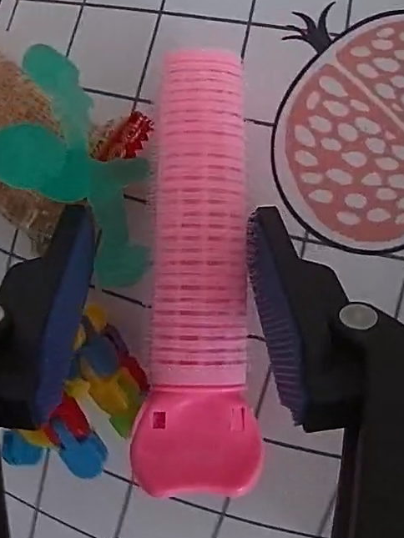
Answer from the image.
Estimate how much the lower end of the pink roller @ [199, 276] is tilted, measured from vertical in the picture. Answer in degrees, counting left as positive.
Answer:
2
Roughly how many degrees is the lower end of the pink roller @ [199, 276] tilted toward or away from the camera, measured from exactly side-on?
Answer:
6° toward the camera.
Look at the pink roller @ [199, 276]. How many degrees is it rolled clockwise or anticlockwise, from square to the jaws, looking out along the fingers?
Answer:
3° clockwise.
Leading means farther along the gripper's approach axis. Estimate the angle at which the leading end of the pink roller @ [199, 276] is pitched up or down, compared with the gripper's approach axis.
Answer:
49° up.
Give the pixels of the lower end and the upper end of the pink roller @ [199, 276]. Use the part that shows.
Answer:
[191, 497] and [203, 50]
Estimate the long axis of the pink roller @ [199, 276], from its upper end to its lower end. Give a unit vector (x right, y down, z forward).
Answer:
(-0.02, 0.99, -0.11)
